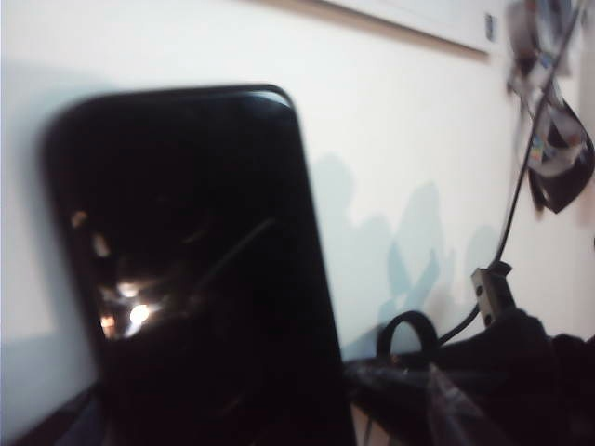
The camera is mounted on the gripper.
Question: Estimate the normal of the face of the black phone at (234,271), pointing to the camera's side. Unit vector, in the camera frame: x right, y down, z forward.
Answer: x=0.75, y=0.00, z=-0.66

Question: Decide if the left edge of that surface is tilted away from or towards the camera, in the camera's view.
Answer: towards

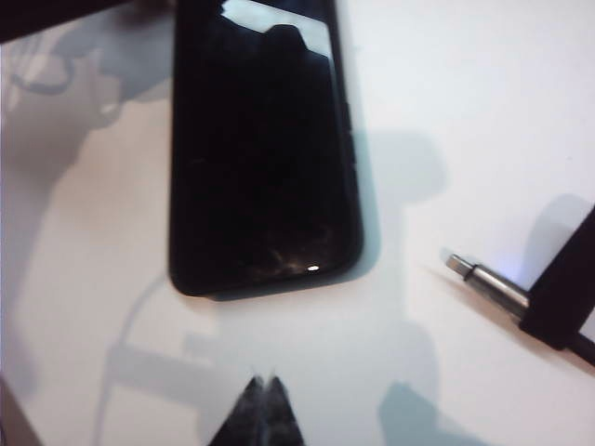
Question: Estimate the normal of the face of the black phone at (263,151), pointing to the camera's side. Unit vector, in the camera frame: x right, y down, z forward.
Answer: x=-0.40, y=-0.24, z=-0.88

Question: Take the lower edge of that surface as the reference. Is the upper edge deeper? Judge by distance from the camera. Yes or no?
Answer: yes

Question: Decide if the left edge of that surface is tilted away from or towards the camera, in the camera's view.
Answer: away

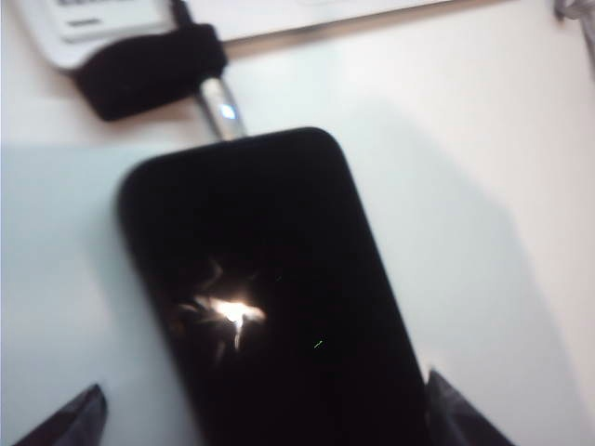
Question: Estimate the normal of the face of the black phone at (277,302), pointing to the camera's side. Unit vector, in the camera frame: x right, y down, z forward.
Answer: x=0.55, y=-0.15, z=-0.82

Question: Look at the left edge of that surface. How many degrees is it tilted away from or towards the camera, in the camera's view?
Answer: towards by 31 degrees

